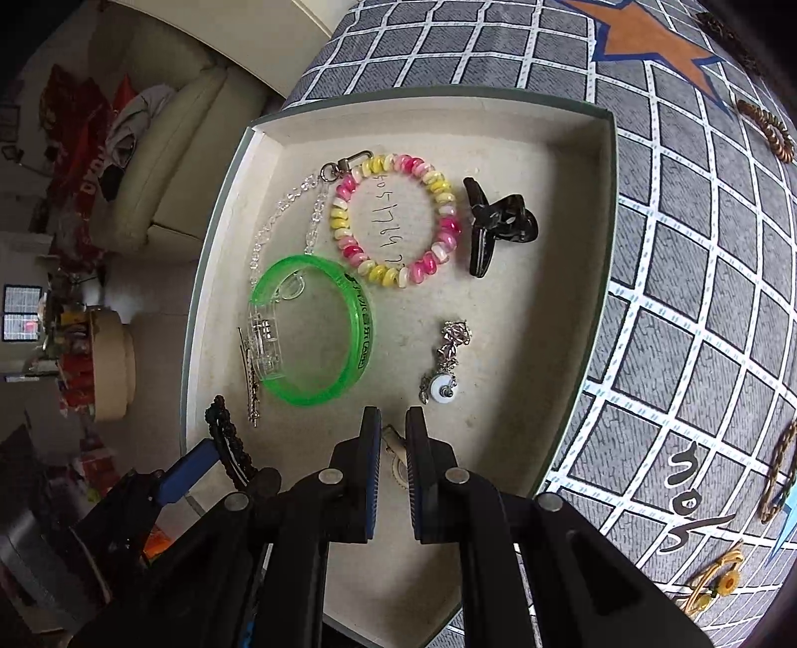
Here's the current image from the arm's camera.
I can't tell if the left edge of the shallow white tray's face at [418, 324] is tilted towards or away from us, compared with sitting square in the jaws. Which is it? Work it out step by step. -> Normal (right, down, forward): x=-0.40, y=-0.05, z=-0.92
Line between the fingertips: x=1.00, y=0.00, z=0.03
Result: away from us
